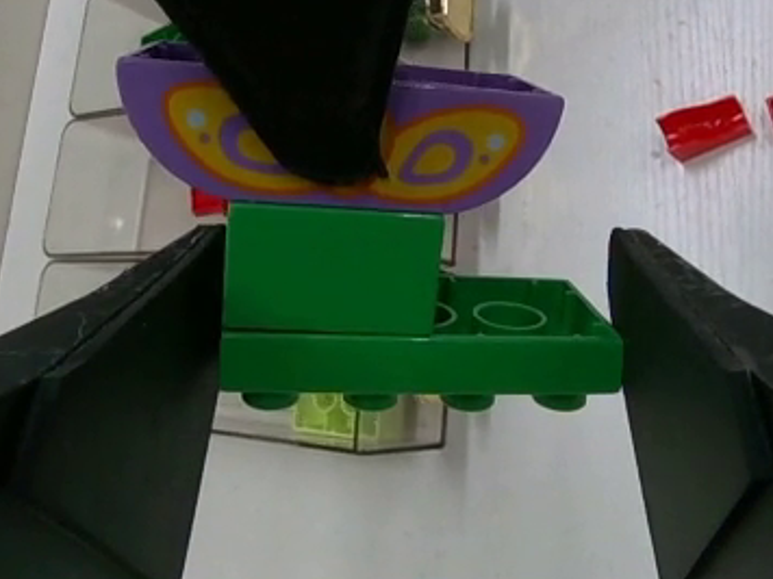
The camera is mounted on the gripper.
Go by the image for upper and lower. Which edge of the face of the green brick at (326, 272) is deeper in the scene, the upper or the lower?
lower

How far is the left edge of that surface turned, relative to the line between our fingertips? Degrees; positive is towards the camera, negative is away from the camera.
8

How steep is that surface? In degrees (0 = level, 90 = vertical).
49°

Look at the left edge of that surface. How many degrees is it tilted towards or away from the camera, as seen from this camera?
0°

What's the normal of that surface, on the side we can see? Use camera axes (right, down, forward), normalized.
(0.06, 0.42, -0.90)

